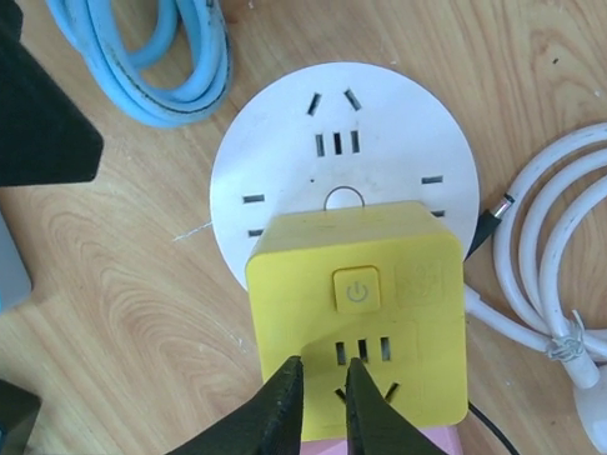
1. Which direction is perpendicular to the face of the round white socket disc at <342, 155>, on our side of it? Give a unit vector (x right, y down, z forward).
[-0.08, 0.17, -0.98]
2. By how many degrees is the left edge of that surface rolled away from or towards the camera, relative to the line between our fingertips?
0 deg
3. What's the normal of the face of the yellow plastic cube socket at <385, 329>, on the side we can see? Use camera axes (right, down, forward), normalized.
[-0.06, 0.16, -0.99]
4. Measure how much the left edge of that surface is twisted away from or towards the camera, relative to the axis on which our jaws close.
towards the camera by 1 deg
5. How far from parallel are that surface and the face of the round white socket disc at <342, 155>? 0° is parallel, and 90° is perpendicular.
1 deg
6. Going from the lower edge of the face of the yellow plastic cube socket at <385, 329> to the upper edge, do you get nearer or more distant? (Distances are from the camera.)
nearer
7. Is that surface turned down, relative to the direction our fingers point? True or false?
false
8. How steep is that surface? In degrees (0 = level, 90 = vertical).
1 deg
